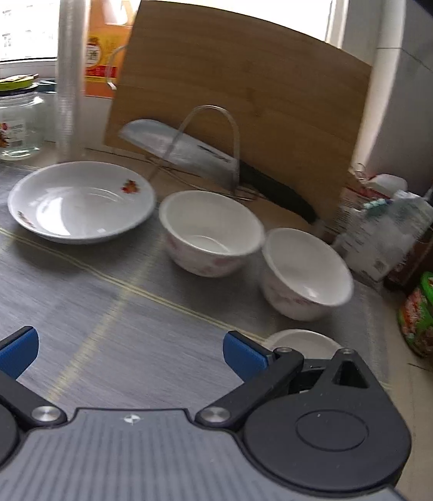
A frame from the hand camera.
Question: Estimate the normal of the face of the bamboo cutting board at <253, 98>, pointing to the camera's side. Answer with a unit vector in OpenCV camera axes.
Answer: (-0.09, 0.31, -0.95)

